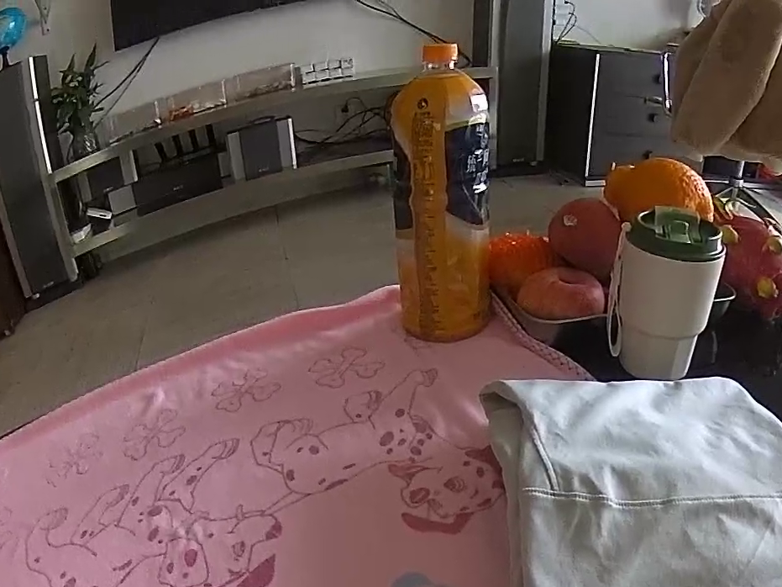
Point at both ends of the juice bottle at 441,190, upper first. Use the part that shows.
437,42 and 450,342
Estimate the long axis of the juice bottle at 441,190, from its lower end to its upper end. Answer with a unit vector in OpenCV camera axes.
x=-0.13, y=-0.92, z=-0.37
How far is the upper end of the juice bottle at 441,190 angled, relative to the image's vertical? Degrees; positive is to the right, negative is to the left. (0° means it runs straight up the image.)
-2
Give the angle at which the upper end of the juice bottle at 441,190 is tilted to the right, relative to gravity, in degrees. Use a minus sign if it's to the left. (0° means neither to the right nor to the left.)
-2
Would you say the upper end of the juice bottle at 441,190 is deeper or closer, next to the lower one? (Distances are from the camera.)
Closer
